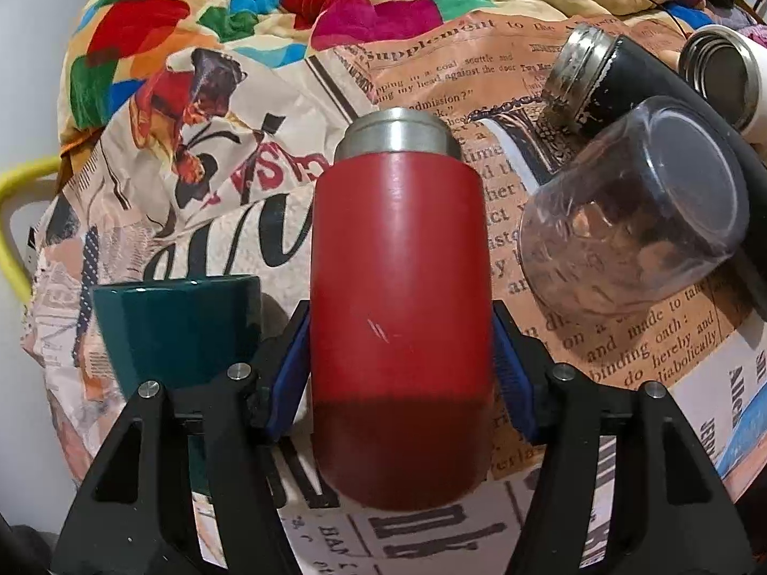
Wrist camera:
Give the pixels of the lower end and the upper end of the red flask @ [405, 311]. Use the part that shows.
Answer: [410, 510] and [400, 108]
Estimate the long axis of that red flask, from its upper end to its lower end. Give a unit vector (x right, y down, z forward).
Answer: x=0.01, y=1.00, z=-0.06
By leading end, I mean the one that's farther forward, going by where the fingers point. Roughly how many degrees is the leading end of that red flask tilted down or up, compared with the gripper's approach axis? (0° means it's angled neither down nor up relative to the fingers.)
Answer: 60° up.
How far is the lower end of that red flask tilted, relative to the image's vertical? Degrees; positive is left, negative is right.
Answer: -1
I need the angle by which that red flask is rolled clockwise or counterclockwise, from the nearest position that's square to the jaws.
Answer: 2° counterclockwise.
